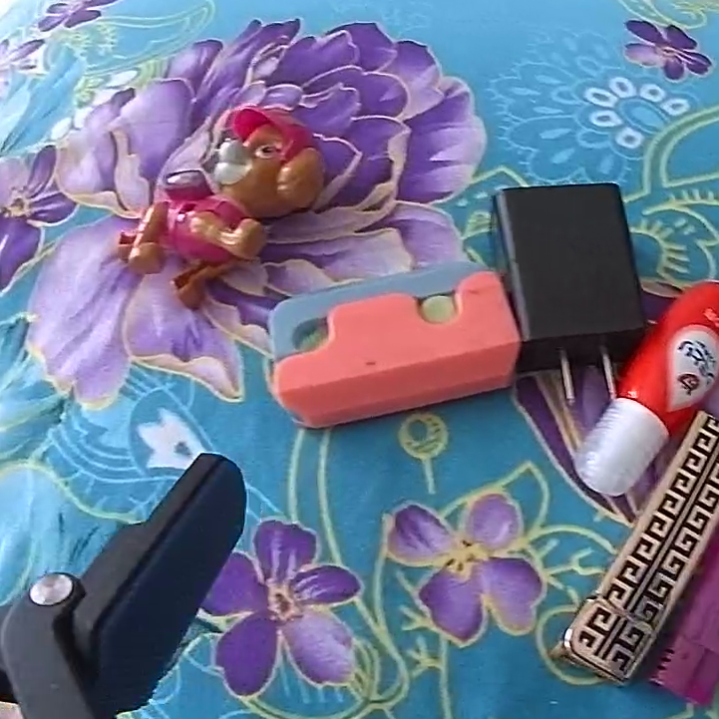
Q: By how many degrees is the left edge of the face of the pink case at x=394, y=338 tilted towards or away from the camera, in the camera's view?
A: away by 7 deg
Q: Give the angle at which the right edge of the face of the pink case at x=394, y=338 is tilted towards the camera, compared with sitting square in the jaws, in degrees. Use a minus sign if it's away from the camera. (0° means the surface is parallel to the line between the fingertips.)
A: -1
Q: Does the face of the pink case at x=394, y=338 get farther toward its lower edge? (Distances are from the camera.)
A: nope
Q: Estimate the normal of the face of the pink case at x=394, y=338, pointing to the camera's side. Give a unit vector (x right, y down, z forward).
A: (-0.16, -0.50, -0.85)
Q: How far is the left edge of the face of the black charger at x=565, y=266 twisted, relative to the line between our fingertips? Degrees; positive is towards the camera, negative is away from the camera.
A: 2
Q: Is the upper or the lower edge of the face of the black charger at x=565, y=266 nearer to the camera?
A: lower
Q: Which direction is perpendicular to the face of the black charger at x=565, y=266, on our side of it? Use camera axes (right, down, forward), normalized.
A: (-0.15, -0.32, -0.94)
